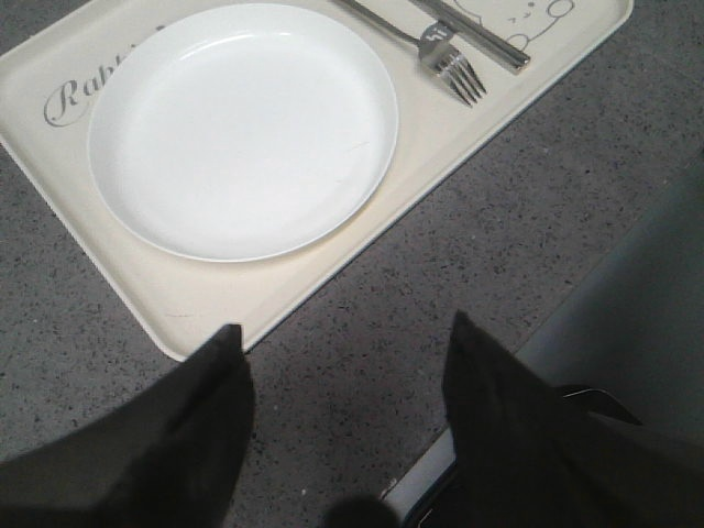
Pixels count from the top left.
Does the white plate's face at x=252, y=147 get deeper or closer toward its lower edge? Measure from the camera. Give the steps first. Normal (right, down, forward): x=-0.05, y=-0.36, z=-0.93
Result: closer
